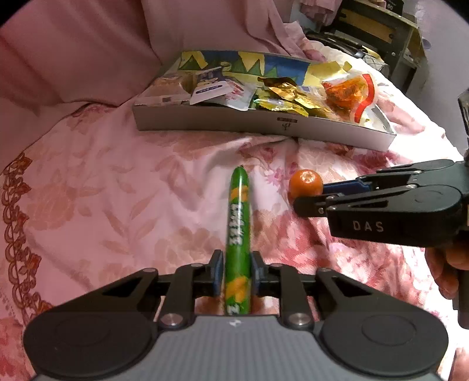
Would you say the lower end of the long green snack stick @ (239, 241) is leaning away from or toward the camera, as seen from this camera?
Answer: toward
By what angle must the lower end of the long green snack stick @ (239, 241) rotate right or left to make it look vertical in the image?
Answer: turn it 1 degree right
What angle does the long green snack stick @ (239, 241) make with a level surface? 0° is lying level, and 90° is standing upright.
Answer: 7 degrees
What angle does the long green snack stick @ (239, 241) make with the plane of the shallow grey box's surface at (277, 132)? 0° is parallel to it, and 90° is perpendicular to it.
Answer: 77 degrees
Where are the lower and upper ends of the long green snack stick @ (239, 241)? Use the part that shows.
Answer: (237, 315) and (240, 166)
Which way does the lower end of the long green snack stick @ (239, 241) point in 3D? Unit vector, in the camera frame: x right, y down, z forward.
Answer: x=-0.03, y=0.70, z=-0.71
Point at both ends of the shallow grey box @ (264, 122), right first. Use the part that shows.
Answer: (394, 146) and (132, 120)
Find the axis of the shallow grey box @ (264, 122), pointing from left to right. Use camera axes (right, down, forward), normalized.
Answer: x=1.00, y=0.05, z=0.06
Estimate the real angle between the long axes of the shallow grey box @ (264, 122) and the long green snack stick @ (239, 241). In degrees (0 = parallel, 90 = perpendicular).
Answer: 88 degrees
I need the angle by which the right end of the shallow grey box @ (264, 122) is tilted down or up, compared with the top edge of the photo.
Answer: 6 degrees down
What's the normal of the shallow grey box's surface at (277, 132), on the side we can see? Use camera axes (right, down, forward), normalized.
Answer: x=-0.01, y=0.84, z=-0.54
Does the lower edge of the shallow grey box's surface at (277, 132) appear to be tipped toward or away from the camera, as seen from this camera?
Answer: away
